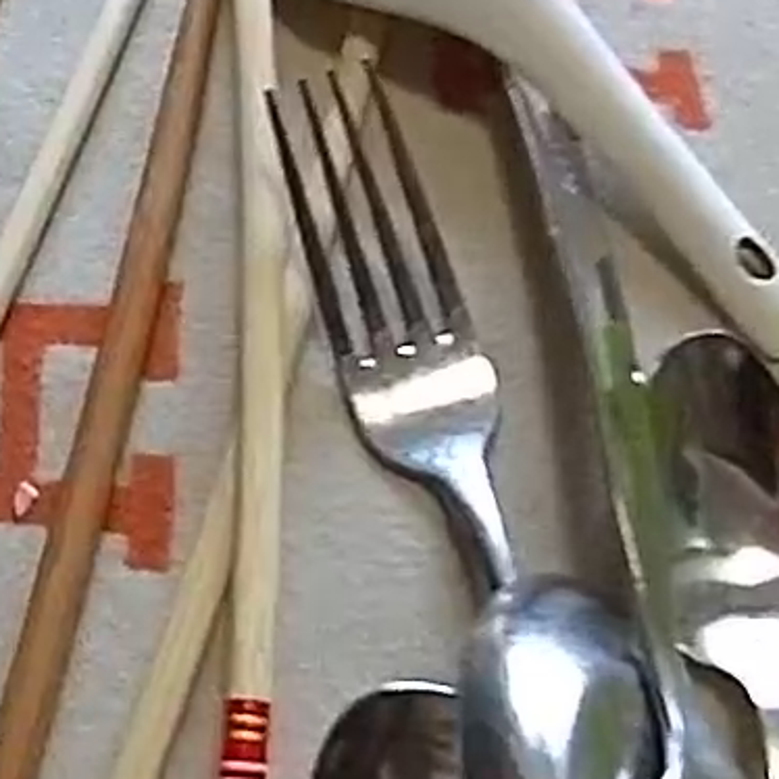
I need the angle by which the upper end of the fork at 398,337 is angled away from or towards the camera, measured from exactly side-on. 25 degrees away.
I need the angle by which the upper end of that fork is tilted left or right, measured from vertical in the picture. 23 degrees left.
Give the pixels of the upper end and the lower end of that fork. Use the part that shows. 283,88 and 498,592
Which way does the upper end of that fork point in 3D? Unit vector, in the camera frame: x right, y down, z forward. (-0.36, -0.86, 0.37)
